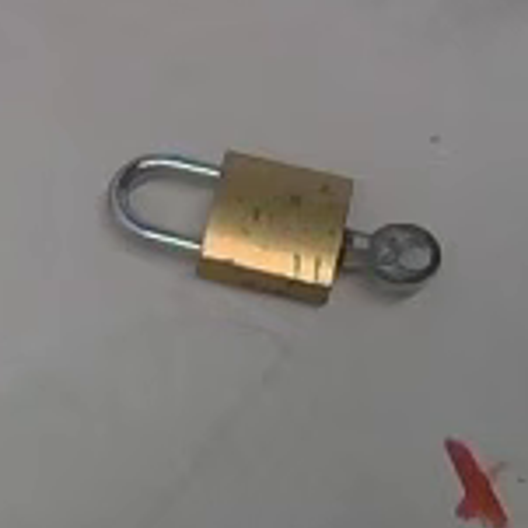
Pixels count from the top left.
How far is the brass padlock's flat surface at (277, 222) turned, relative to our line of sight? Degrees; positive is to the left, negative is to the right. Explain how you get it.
Normal (right, down, forward): x=0.09, y=-0.57, z=-0.81
Result: -7
